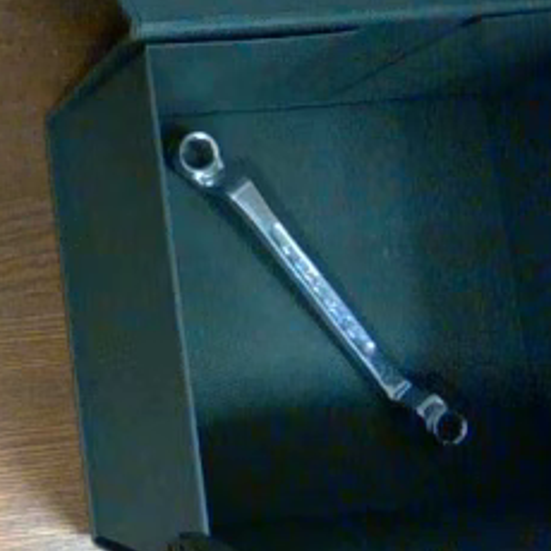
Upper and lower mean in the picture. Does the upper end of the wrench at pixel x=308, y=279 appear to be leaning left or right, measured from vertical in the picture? left
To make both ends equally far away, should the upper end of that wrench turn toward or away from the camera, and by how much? turn it away from the camera by 19°
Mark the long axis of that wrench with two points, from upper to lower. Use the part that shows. x=187, y=133 and x=447, y=448
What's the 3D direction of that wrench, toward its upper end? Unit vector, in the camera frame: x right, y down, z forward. x=-0.56, y=-0.78, z=-0.28
